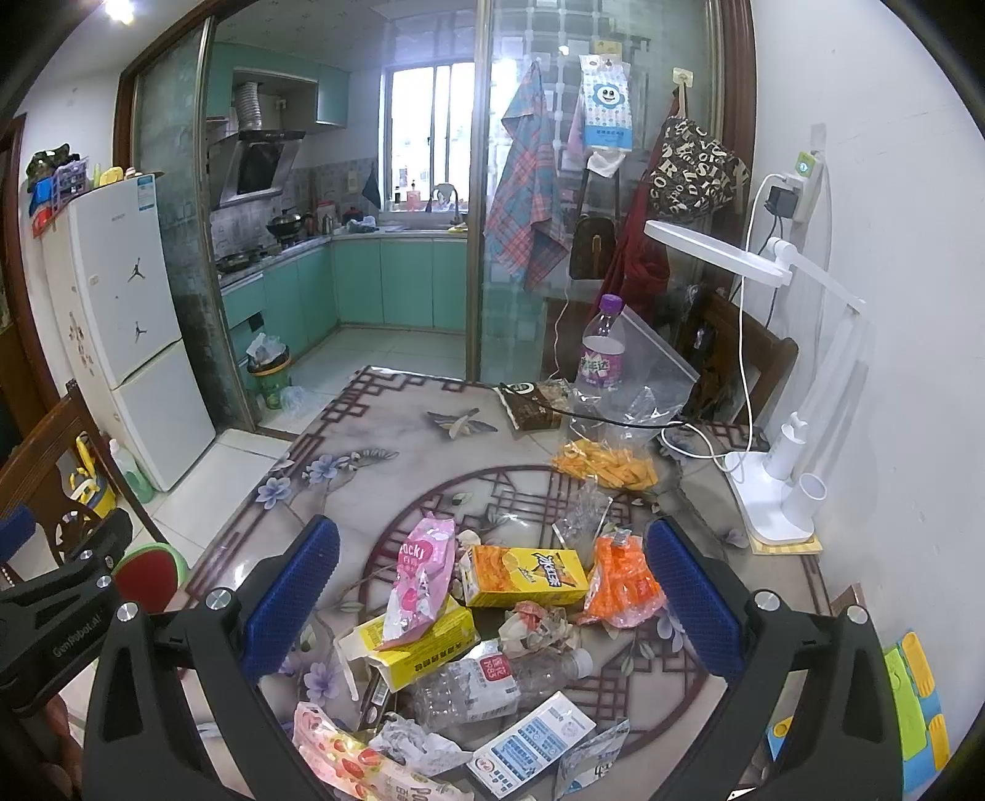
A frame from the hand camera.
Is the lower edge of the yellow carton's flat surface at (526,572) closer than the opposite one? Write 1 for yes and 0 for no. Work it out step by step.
Normal (right, down, forward): [0.38, -0.77, -0.51]
Result: 1

